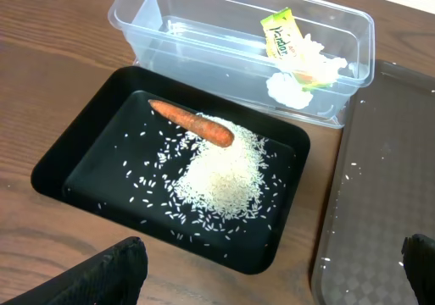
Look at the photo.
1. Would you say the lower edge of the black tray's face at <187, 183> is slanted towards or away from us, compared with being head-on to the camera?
Towards.
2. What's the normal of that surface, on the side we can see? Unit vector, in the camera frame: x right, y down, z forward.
(-0.04, -0.42, -0.91)
